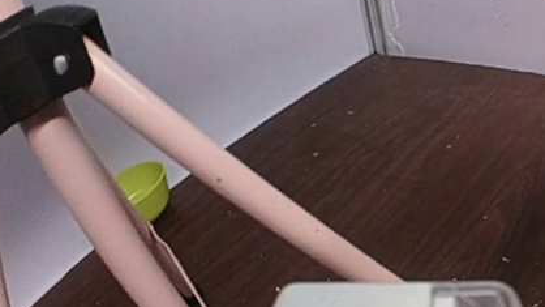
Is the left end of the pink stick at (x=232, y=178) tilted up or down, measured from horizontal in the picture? up
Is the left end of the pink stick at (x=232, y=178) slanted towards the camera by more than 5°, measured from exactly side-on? yep
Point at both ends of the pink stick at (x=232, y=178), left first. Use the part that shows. (x=78, y=55) and (x=391, y=291)
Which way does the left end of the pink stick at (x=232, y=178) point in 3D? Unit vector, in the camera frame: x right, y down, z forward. [-0.75, -0.60, -0.28]
